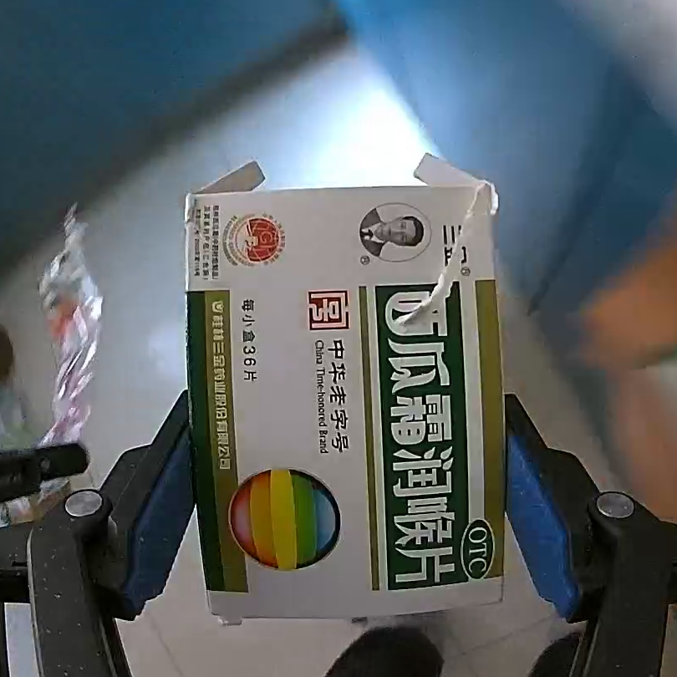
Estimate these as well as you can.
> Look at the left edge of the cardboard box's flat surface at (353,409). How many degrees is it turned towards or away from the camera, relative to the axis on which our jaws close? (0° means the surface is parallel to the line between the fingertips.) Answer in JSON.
{"direction": "towards", "degrees": 2}
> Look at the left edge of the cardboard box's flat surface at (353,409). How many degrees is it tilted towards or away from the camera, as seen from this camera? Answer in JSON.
{"direction": "towards", "degrees": 3}
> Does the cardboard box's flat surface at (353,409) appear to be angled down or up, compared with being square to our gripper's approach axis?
Up
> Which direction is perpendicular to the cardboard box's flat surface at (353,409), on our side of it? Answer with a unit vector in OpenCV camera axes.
[0.02, -0.03, -1.00]
